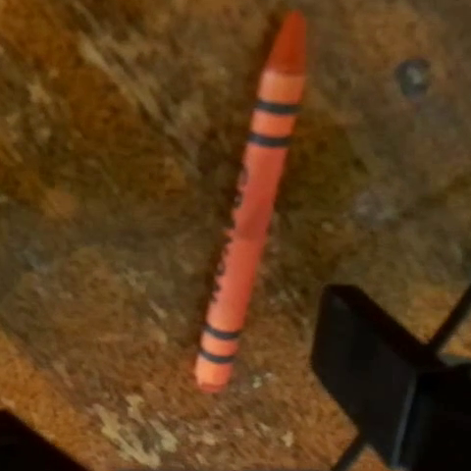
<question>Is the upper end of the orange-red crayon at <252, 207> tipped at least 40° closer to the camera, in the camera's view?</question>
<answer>no</answer>
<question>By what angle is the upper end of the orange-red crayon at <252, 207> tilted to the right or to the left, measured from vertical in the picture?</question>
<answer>to the right by 14°</answer>
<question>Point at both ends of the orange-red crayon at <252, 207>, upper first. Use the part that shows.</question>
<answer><300, 11> and <207, 391></answer>
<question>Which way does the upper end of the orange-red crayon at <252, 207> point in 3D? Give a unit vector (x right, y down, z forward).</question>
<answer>x=0.20, y=-0.89, z=-0.41</answer>
